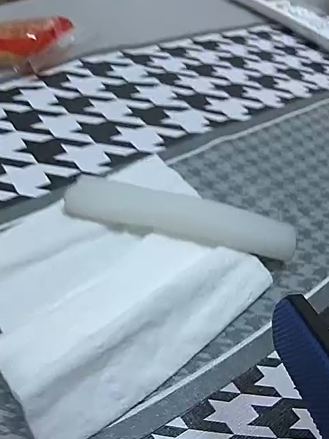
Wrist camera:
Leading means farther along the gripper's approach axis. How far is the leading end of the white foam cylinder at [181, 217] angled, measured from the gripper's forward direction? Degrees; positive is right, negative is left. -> -74
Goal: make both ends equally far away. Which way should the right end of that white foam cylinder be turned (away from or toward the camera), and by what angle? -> turn it 3° away from the camera
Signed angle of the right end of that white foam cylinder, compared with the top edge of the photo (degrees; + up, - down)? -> -13
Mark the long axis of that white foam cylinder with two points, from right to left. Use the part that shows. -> [296, 242] and [65, 191]
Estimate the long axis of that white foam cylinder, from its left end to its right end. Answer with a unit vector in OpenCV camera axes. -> [0.97, 0.22, -0.09]
